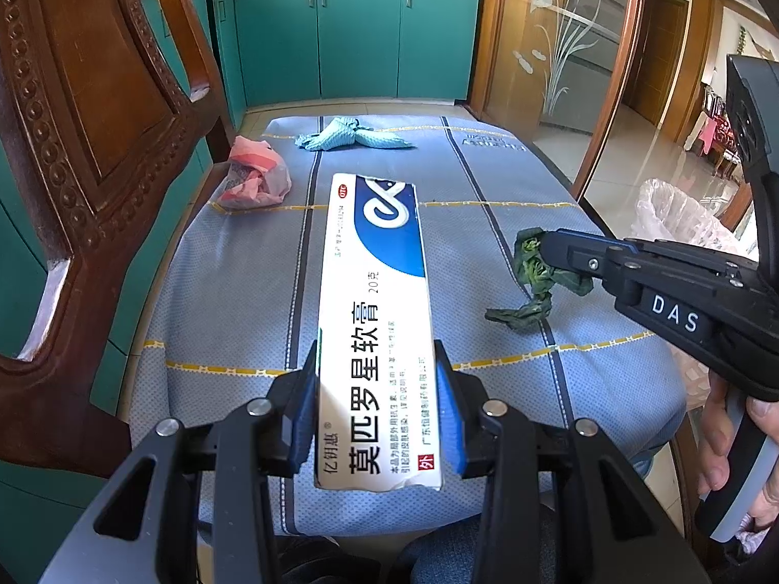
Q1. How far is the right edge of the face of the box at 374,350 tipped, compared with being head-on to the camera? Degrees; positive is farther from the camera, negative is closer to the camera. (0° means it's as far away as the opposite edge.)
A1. 7

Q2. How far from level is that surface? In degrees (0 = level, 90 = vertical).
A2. 11 degrees

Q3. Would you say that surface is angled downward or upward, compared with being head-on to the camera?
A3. Up

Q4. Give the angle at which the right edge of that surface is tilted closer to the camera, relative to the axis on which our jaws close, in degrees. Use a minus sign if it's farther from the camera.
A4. -6

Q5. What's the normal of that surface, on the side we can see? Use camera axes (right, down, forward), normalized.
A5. [0.16, -0.48, -0.86]

